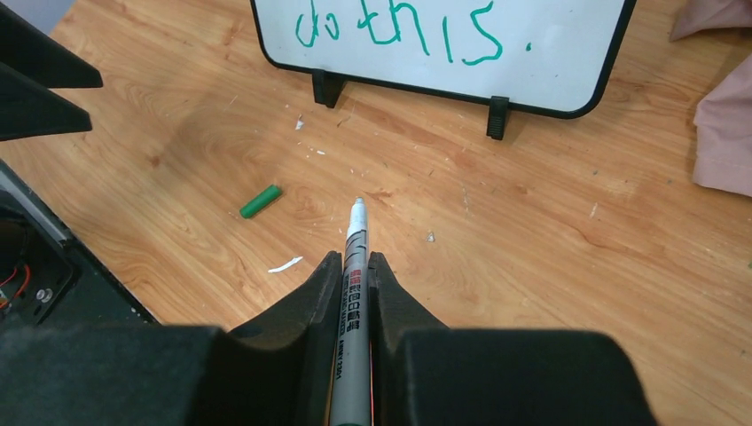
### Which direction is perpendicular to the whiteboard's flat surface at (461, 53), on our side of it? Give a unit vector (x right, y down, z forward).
x=-0.49, y=0.57, z=-0.66

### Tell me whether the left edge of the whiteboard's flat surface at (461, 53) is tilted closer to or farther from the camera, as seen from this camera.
farther

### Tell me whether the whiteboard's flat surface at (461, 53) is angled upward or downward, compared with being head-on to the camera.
down

